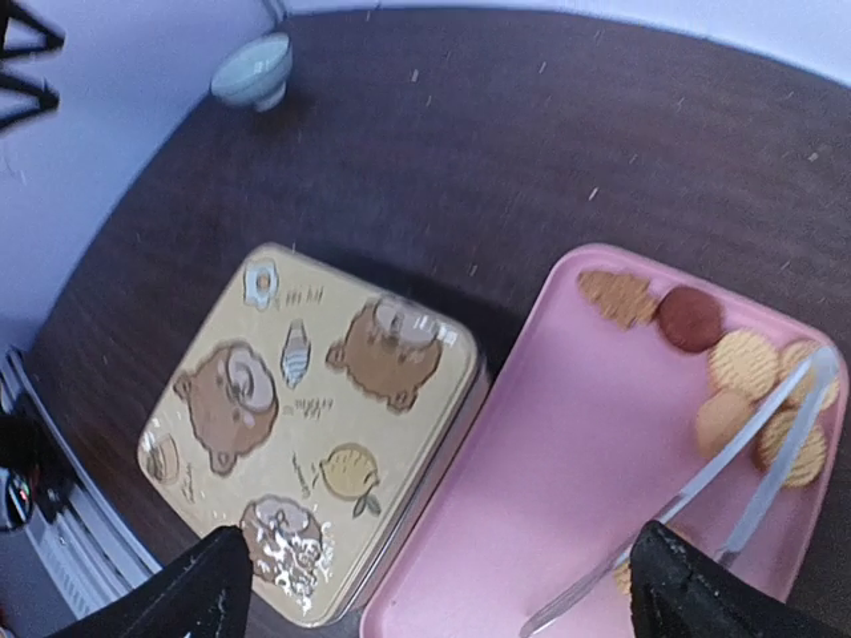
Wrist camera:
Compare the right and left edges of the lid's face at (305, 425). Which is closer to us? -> Right
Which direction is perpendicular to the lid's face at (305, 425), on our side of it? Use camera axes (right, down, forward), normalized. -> x=-0.30, y=-0.42, z=-0.86
